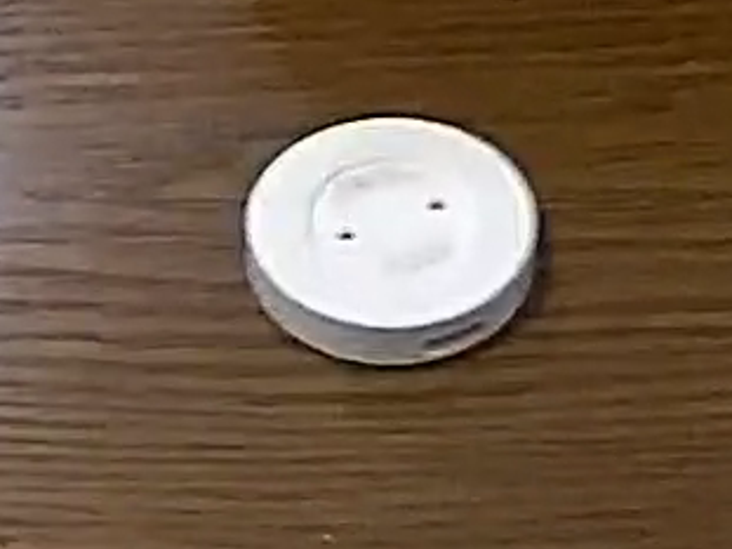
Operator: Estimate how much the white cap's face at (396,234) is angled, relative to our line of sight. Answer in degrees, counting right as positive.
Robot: 2
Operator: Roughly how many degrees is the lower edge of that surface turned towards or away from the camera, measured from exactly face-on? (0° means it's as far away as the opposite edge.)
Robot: 42 degrees towards
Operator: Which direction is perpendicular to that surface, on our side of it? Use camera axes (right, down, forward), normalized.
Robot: (0.01, -0.65, -0.76)
